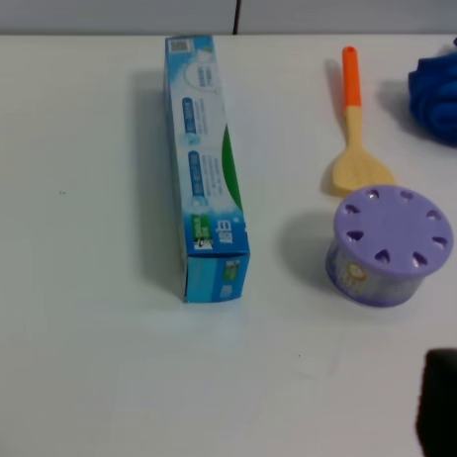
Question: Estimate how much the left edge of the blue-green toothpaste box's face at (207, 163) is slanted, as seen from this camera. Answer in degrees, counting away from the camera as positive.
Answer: -6

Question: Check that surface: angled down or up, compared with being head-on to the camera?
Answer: up

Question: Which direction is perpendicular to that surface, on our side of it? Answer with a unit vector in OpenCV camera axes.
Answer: (0.10, -0.61, -0.79)

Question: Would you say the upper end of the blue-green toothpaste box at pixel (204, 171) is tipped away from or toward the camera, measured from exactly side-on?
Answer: away

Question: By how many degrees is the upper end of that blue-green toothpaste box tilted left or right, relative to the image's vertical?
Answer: 8° left

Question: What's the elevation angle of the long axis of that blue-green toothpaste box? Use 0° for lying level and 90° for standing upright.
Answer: 1°

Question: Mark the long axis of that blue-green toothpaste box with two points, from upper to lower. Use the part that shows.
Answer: (186, 35) and (222, 301)

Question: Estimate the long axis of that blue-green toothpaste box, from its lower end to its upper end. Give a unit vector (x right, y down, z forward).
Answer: (-0.12, -0.80, 0.59)

